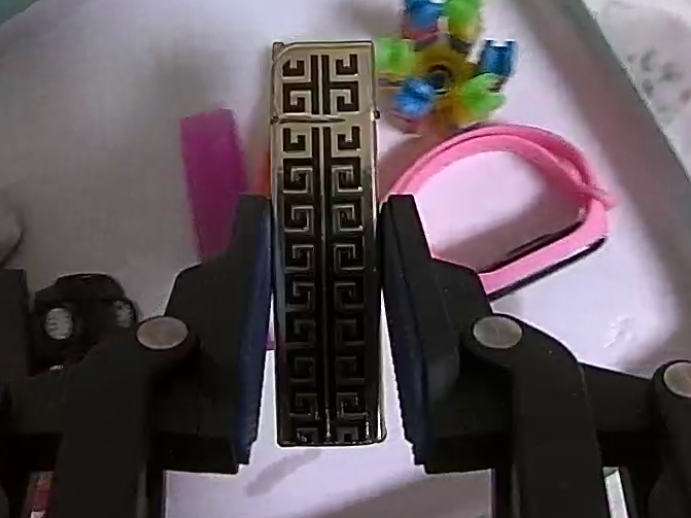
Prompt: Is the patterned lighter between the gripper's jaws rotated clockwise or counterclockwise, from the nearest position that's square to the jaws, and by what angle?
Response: Counterclockwise by 3 deg.

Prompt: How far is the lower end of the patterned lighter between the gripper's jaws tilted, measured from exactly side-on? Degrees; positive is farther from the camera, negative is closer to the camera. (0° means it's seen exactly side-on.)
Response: 4

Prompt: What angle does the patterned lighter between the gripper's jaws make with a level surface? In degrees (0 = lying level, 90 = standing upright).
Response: 6 deg.

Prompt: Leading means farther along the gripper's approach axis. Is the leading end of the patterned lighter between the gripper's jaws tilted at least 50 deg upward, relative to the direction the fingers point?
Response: Yes.

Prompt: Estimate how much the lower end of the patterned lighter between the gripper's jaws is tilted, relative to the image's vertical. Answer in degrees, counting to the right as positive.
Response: 2

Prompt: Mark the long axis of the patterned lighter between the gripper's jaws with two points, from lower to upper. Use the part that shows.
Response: (x=337, y=445) and (x=321, y=42)

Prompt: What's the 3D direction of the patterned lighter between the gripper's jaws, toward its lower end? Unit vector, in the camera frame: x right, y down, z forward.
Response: [0.04, 1.00, 0.09]

